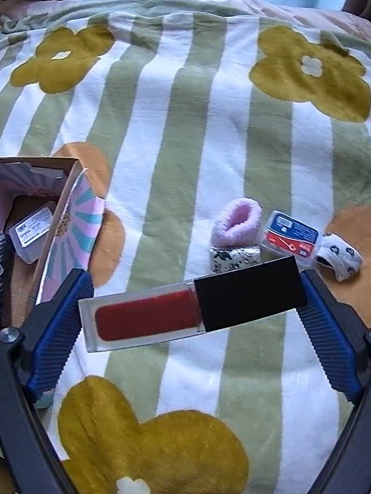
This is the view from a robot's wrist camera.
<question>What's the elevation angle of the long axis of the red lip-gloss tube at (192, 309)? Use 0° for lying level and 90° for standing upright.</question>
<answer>3 degrees</answer>
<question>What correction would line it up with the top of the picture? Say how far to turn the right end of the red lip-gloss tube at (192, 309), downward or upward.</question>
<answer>turn it down by 13 degrees</answer>
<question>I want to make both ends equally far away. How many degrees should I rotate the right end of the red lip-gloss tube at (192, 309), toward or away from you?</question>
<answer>0 degrees</answer>
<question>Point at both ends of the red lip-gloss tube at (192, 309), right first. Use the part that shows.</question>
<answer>(300, 279) and (82, 328)</answer>
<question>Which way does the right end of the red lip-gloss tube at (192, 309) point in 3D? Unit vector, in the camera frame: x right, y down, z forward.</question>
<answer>x=0.98, y=-0.22, z=0.03</answer>
